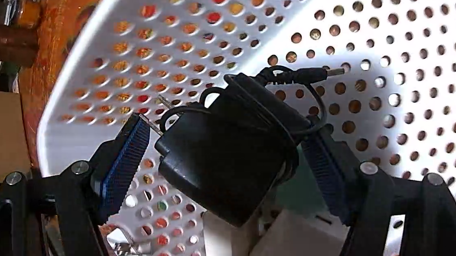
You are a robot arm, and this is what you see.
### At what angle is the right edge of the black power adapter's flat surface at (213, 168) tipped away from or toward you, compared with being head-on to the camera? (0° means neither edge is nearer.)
away by 7 deg

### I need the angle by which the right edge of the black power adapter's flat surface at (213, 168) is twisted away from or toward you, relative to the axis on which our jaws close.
away by 8 deg

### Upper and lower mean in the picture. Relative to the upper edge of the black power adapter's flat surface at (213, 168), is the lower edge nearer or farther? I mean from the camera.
nearer

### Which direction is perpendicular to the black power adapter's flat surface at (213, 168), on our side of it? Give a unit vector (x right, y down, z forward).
x=0.16, y=-0.41, z=-0.90

